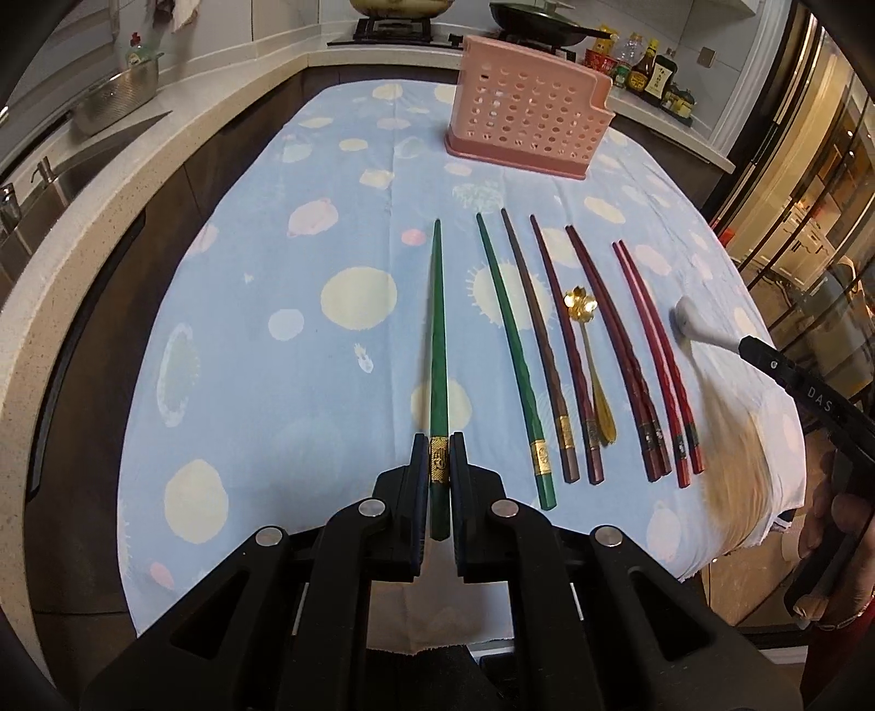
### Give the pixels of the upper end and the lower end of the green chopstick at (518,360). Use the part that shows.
(477,213) and (549,509)

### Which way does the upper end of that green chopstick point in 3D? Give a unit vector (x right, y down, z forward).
(-0.10, -0.86, 0.49)

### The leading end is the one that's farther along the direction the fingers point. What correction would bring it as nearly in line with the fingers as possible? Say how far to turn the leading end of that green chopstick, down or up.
Turn it 45 deg down.

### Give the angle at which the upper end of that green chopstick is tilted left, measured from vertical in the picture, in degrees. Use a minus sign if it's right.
14

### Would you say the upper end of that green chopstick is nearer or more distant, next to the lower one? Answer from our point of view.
More distant.

